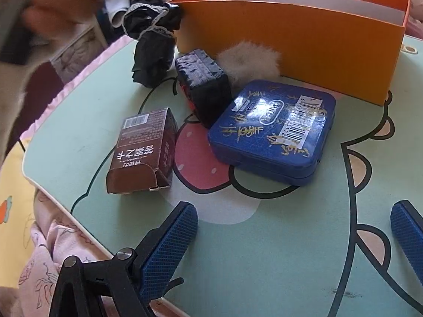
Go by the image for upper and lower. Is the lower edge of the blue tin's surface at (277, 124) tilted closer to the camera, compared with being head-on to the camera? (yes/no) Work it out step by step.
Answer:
Normal (right, down, forward): (-0.29, -0.58, -0.76)
Result: Yes.
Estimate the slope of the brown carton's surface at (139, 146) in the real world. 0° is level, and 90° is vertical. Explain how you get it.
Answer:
Normal (right, down, forward): (-0.27, -0.61, -0.75)
Up: (-0.28, -0.59, -0.75)
Result: 1°.
